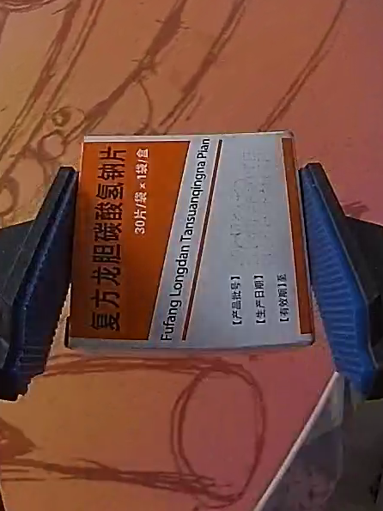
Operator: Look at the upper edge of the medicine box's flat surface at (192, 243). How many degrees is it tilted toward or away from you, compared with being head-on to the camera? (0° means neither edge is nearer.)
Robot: 16 degrees away from me
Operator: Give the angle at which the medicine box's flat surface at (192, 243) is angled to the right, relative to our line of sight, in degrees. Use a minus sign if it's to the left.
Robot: 0
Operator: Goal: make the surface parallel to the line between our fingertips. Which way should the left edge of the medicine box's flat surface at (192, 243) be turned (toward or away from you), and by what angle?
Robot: turn it 1 degree toward me
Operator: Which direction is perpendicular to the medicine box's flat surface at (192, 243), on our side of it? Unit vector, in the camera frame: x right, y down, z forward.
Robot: (0.00, -0.26, -0.97)
